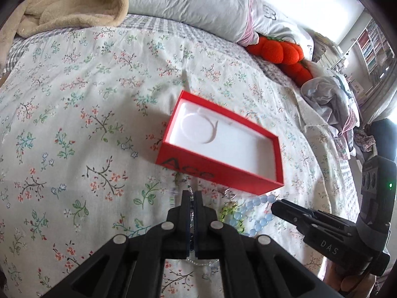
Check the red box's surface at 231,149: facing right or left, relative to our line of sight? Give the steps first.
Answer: Normal (right, down, forward): x=0.33, y=-0.44, z=-0.83
Result: right
